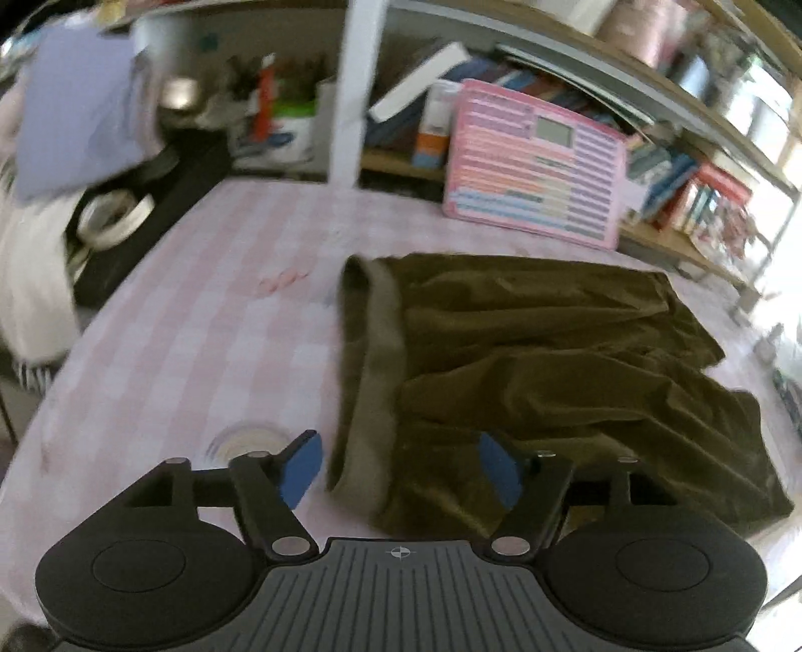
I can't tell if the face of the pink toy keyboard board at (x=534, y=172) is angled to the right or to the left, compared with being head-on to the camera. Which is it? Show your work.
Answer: Normal (right, down, forward): x=0.18, y=0.29, z=-0.94
Result: right
